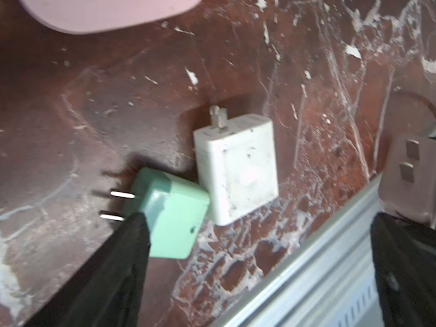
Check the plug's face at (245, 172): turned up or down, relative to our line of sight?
down
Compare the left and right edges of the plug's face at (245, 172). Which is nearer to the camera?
the left edge
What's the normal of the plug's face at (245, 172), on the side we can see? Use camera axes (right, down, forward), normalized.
(0.48, 0.29, -0.83)
